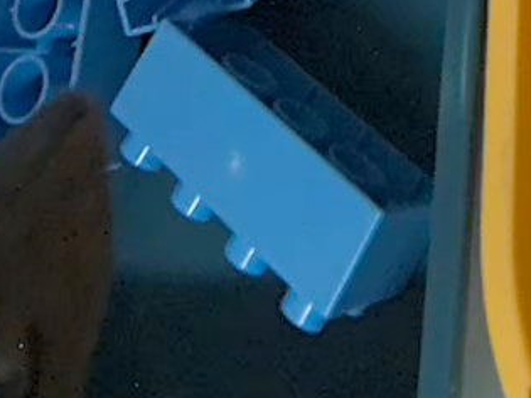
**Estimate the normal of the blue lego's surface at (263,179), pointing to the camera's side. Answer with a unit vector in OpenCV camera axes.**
x=-0.54, y=0.03, z=-0.84

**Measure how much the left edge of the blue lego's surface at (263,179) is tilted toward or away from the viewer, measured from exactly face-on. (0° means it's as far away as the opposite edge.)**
away from the viewer by 33°

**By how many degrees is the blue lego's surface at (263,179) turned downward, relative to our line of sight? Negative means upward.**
1

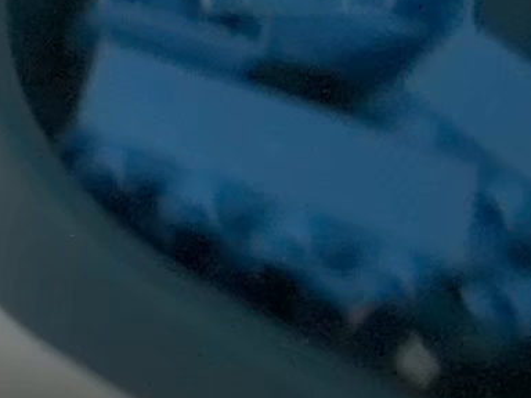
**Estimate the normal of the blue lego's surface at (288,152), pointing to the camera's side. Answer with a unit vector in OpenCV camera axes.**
x=0.48, y=-0.32, z=-0.82

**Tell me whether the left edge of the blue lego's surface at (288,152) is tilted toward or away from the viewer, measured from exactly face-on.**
toward the viewer

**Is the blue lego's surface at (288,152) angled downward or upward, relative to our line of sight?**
upward

